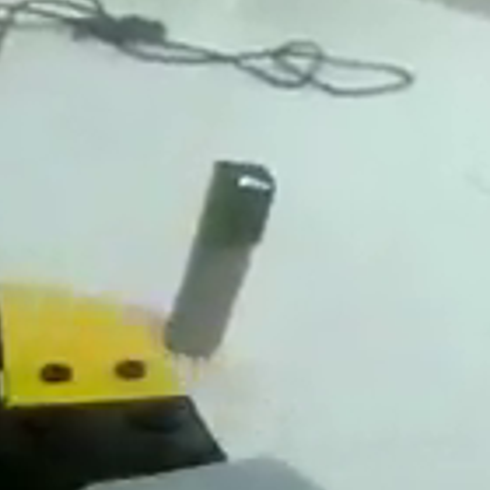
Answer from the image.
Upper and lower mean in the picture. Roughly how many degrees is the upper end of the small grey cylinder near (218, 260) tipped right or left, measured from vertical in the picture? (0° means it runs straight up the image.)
right by 18 deg
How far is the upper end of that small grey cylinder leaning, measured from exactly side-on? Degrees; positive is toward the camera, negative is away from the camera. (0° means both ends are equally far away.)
28
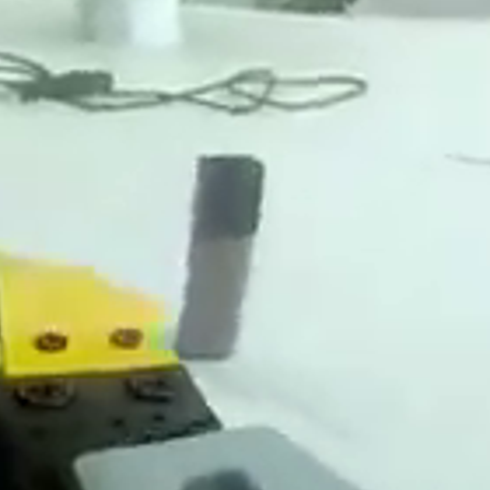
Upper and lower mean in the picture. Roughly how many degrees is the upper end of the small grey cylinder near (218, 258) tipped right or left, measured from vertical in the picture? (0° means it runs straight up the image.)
right by 9 deg
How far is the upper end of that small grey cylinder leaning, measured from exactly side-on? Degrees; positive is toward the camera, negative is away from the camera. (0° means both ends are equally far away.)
23
